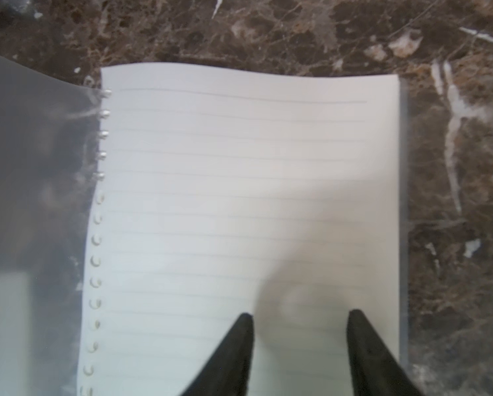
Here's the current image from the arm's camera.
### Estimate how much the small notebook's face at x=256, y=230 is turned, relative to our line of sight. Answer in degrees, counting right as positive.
-16

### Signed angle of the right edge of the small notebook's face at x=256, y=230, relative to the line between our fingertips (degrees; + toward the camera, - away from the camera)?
5

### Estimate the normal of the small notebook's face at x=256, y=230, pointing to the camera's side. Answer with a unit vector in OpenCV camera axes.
(-0.32, -0.09, -0.94)

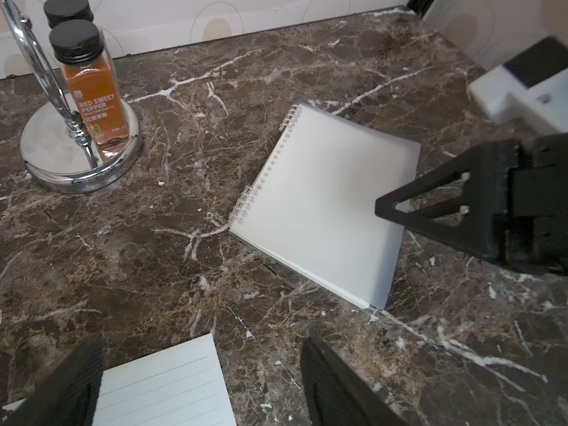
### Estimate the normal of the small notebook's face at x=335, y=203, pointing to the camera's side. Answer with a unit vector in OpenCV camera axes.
(0.28, -0.47, -0.84)

